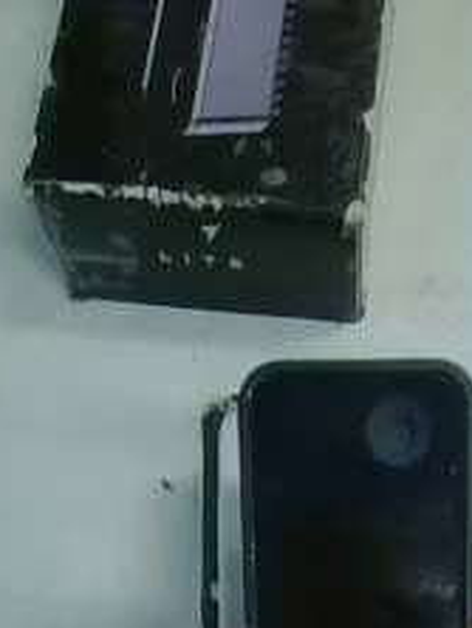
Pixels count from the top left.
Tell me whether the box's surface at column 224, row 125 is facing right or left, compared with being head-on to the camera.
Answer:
Left.
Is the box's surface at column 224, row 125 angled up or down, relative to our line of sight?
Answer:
Up.
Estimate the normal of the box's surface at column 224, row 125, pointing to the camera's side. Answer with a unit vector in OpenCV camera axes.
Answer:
[-0.11, -0.60, -0.79]
